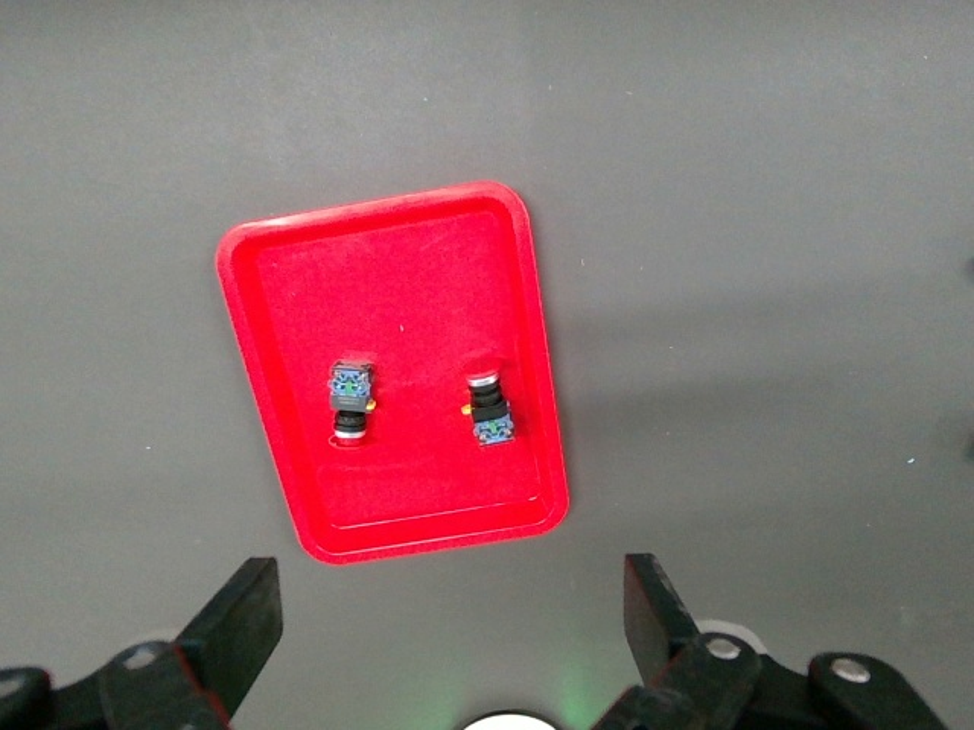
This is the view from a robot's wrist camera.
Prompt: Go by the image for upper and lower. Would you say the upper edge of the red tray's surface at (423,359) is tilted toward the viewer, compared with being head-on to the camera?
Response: yep

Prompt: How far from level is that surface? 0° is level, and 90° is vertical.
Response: 0 degrees

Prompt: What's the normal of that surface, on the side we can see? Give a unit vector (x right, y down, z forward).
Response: [0.01, 0.29, -0.96]

